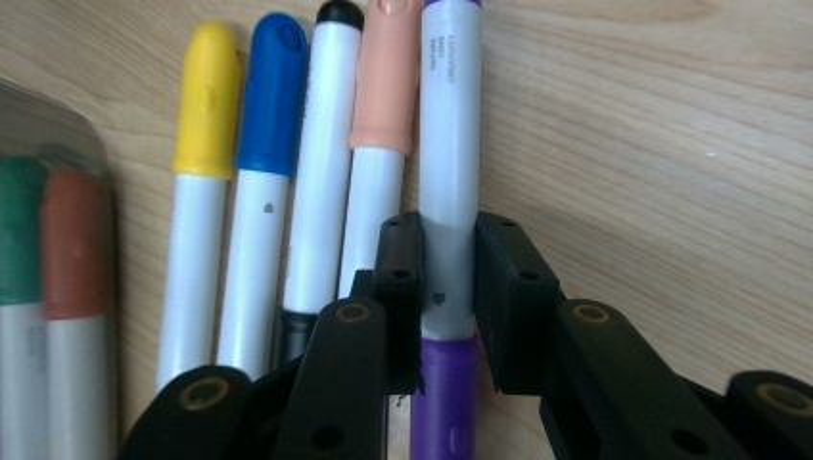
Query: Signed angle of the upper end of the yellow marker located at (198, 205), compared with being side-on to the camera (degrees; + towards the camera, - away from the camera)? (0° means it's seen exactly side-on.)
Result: 3
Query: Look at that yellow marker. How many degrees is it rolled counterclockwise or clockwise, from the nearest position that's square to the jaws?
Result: Clockwise by 7°.
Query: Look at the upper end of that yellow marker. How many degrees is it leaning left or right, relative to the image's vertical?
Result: Right by 6°.
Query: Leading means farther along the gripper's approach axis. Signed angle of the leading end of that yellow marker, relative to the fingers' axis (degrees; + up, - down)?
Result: 74
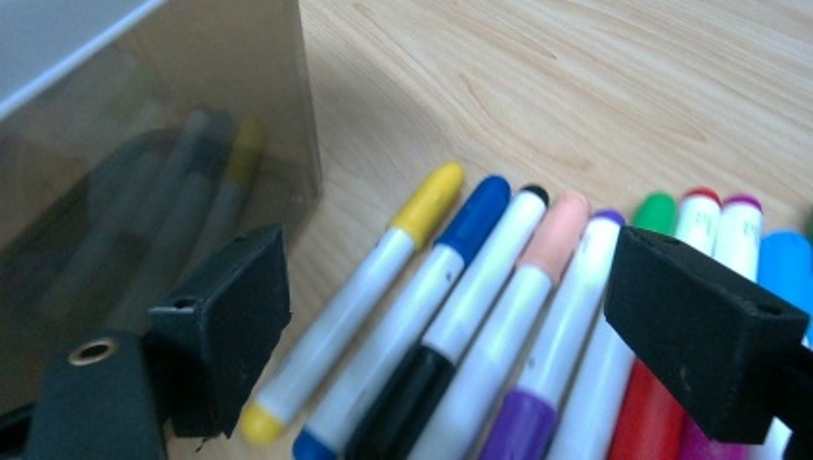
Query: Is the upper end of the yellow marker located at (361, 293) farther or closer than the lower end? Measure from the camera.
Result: Farther.
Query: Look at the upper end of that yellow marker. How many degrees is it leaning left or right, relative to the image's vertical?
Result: Right by 37°.
